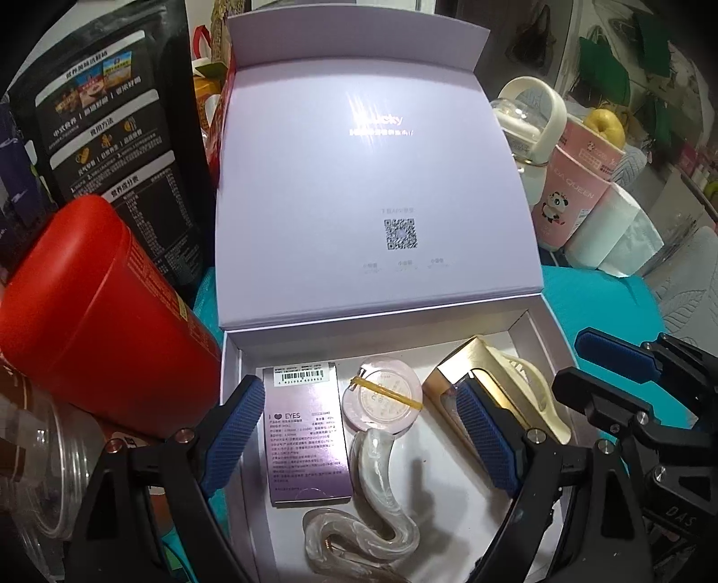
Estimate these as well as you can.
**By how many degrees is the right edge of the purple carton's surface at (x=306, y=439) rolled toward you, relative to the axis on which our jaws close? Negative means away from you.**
-1

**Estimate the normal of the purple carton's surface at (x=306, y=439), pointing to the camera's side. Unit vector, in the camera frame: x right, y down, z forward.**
[0.04, -0.58, -0.81]

